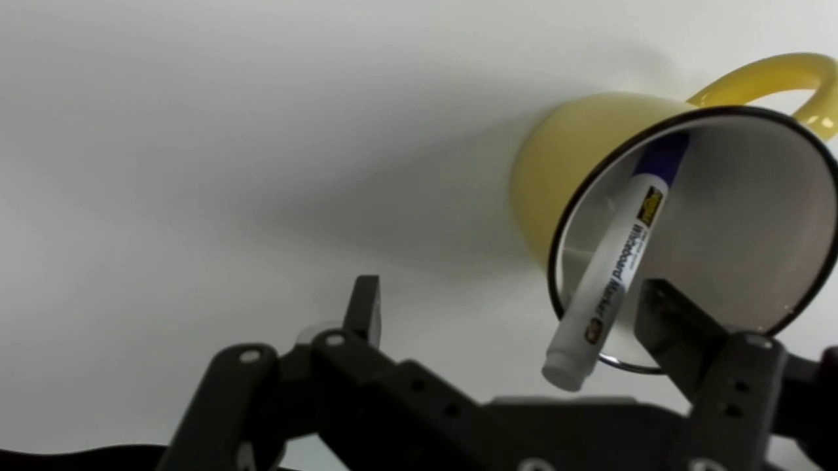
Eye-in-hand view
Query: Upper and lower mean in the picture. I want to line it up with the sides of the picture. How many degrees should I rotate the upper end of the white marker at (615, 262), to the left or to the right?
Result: turn it 24 deg to the left
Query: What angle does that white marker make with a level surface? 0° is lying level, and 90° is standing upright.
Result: 41 deg
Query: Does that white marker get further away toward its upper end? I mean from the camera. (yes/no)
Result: yes
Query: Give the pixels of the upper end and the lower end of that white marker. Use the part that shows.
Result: (675, 130) and (559, 387)
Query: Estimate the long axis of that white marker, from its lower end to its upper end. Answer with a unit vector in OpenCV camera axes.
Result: [0.51, -0.76, 0.40]
